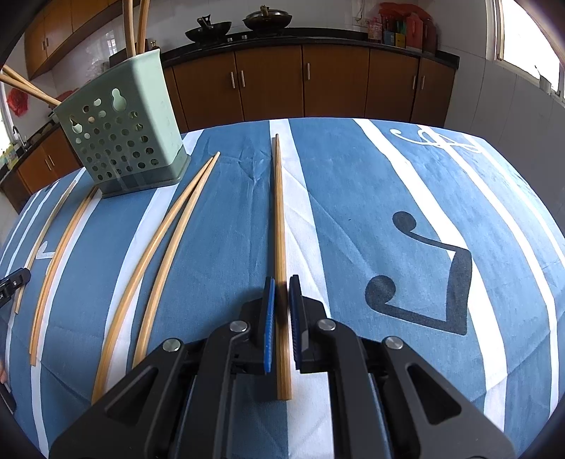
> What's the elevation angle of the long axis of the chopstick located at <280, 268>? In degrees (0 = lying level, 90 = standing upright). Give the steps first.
Ends: lower <284, 400>; upper <277, 133>
Axis, upper to lower (right, down, forward): x=0.03, y=0.76, z=-0.64
Up: x=-0.05, y=-0.64, z=-0.76
Result: 0 degrees
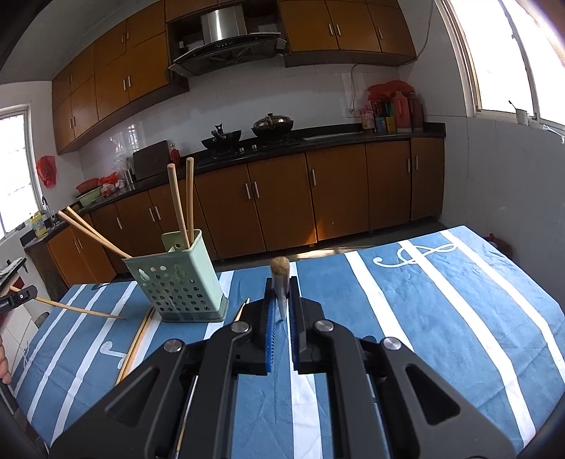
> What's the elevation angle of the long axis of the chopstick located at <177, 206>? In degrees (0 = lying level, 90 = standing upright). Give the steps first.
Ends: lower <187, 248>; upper <170, 163>
Axis, upper to lower (right, down, forward): x=-0.15, y=0.71, z=0.69
Up: x=-0.16, y=-0.89, z=-0.42
Result: 64 degrees
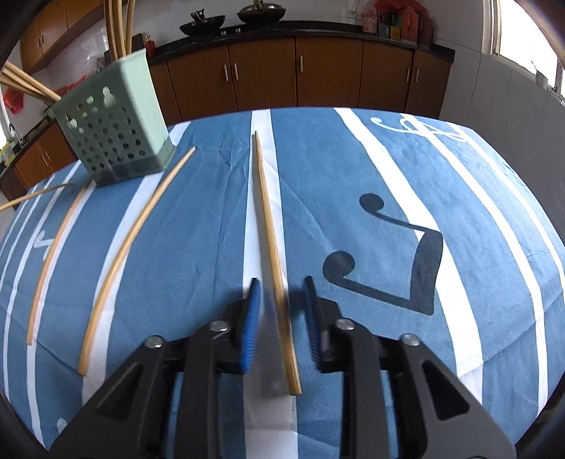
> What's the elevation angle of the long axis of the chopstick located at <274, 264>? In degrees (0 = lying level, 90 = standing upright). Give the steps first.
Ends: upper <255, 131>; lower <296, 395>
Axis, lower to upper (right, down, forward): x=-0.15, y=-0.76, z=0.63
Up: x=-0.04, y=-0.62, z=-0.79
Result: 1 degree
